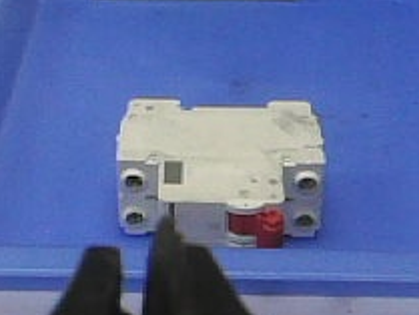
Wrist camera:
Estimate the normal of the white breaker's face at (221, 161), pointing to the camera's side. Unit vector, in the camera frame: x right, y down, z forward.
(0.02, -0.80, -0.60)

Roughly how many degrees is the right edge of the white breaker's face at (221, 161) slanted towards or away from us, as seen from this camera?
3° away

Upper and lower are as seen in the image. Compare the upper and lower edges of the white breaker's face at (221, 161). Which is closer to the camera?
Lower

